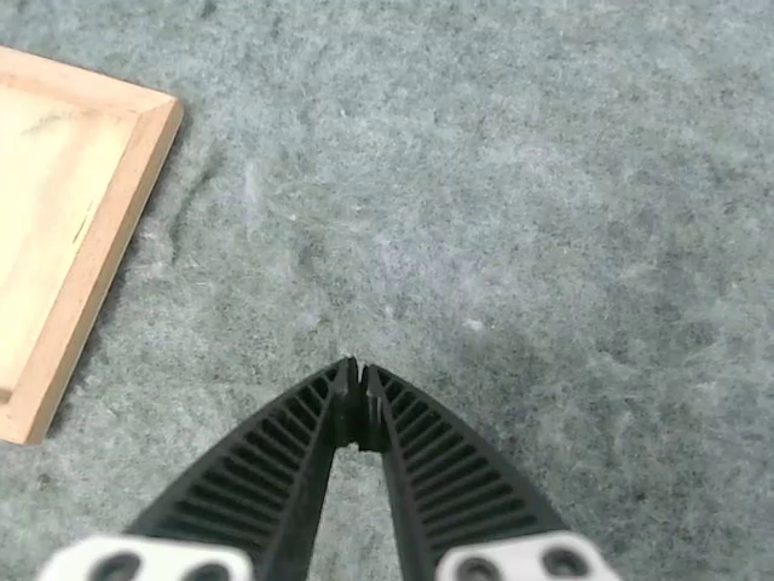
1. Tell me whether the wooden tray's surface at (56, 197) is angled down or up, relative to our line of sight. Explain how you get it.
Normal (right, down, forward): [0.03, -0.25, -0.97]
Result: Up
